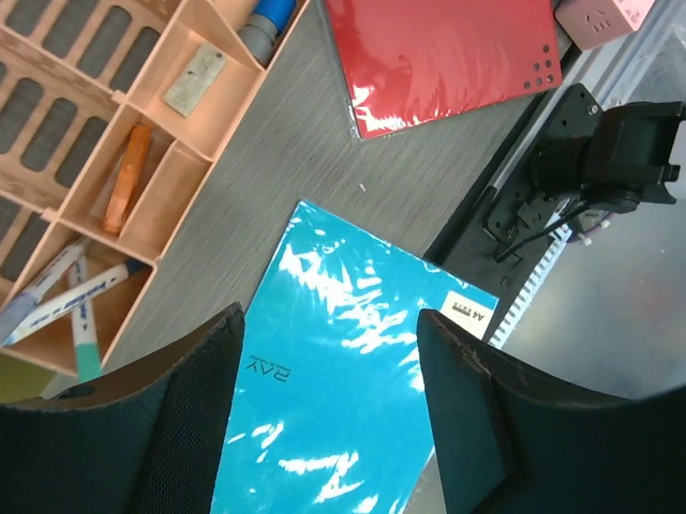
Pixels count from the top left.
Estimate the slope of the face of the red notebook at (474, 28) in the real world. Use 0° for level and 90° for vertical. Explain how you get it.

Normal (right, down, forward): [0.27, 0.14, -0.95]
Up: [0.35, 0.12, -0.93]
Result: 5 degrees

